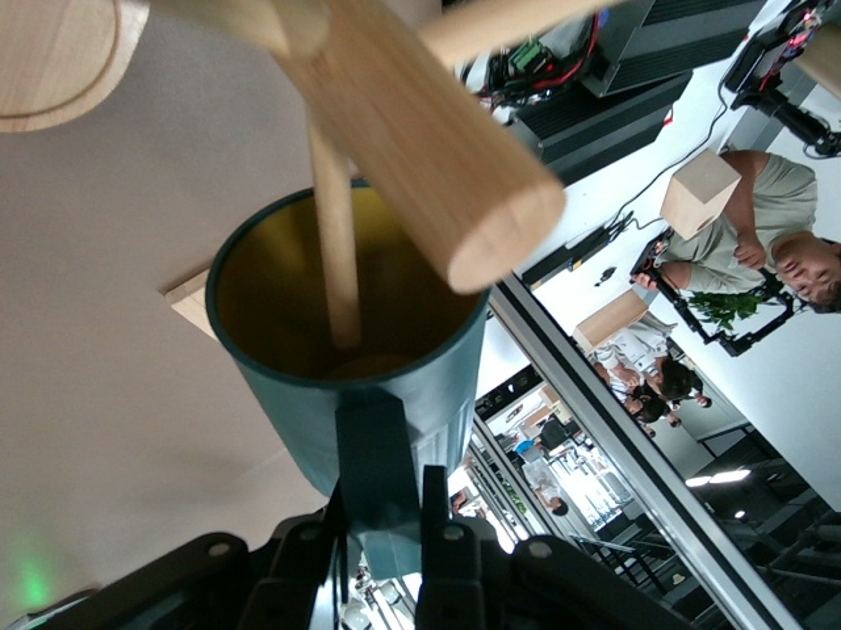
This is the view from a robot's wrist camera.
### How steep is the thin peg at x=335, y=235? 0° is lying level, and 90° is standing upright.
7°

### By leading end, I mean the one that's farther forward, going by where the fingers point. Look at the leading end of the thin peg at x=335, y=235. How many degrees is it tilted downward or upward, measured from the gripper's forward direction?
Downward by 40°

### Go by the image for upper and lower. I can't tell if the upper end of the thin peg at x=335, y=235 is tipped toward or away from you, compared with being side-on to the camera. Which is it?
Toward me

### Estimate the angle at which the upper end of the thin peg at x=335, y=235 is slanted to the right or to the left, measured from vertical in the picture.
To the left by 6°

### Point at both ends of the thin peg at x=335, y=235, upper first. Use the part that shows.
x=321, y=112 and x=348, y=349

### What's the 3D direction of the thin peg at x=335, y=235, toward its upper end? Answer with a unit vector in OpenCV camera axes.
(0.05, -0.59, -0.81)

